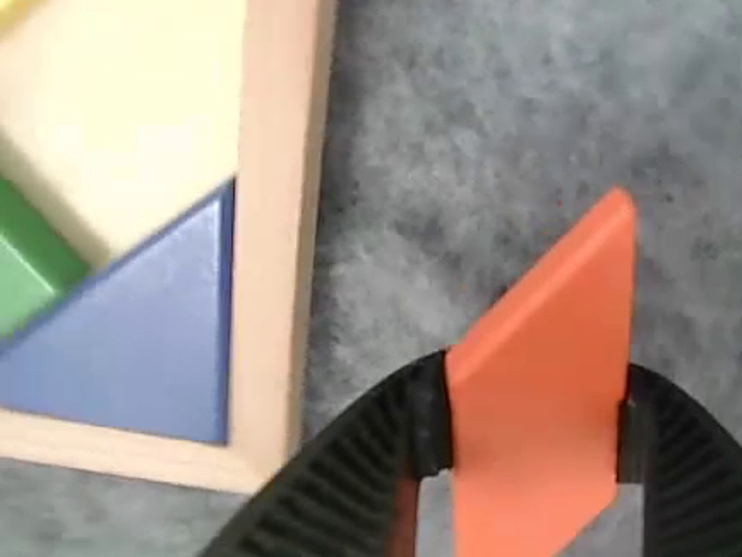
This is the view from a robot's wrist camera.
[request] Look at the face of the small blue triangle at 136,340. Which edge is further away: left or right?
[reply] left
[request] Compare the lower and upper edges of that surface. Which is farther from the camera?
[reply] lower
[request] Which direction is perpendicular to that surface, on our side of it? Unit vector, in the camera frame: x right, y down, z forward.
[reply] x=-0.25, y=0.38, z=-0.89
